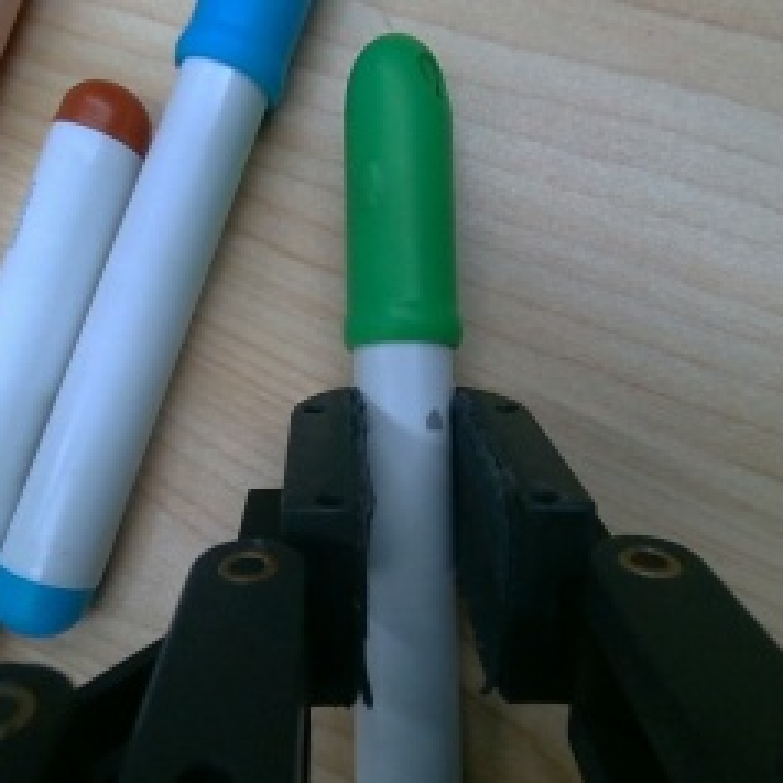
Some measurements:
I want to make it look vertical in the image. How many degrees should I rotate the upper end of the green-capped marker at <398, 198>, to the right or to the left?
0 degrees
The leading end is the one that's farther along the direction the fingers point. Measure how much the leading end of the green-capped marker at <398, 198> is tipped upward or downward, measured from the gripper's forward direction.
68 degrees up
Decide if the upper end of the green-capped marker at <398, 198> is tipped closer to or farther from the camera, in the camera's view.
farther
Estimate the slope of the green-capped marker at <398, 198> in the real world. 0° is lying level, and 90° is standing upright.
1 degree
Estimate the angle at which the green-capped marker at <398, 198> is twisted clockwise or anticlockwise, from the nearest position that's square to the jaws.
0 degrees
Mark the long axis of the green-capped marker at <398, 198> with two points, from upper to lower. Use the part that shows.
<398, 33> and <399, 347>
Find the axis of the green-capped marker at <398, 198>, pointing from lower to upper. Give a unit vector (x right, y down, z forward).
[0.00, -1.00, 0.08]
